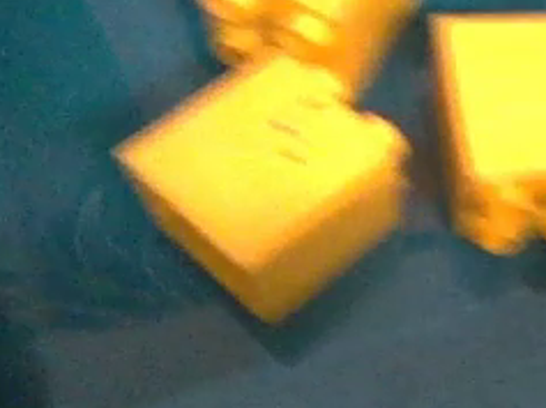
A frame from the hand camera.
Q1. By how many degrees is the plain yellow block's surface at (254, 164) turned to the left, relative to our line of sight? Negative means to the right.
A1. 6

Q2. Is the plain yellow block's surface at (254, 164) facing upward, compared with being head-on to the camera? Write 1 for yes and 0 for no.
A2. 1

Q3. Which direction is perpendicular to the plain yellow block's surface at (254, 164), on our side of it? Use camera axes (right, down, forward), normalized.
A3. [-0.09, -0.42, -0.90]

